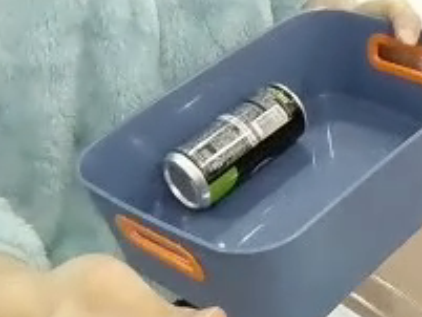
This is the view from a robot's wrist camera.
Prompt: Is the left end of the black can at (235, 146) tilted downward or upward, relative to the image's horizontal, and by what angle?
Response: down by 37 degrees

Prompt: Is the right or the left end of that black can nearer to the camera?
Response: left

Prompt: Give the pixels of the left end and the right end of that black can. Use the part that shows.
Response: (173, 194) and (299, 100)

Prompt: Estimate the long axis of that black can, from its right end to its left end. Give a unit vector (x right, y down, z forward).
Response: [-0.72, 0.55, -0.43]

